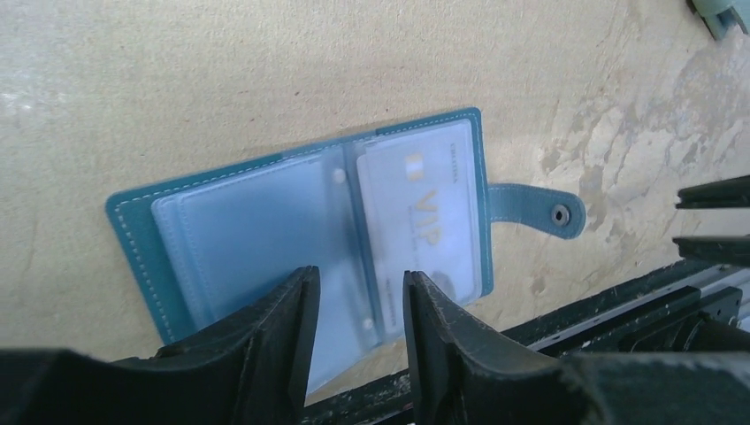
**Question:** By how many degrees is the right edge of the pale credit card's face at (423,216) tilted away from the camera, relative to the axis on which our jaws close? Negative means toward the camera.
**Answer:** 28

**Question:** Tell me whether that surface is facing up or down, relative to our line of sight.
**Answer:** Down.

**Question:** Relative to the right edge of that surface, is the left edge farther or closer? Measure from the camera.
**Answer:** Closer.

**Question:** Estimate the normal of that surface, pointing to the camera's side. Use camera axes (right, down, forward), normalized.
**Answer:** [0.47, 0.23, -0.85]

